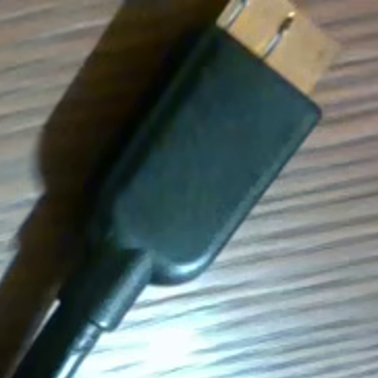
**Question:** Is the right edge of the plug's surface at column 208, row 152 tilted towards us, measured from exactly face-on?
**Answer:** No

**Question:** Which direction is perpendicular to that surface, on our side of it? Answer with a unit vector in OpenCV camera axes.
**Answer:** x=0.41, y=0.06, z=-0.91

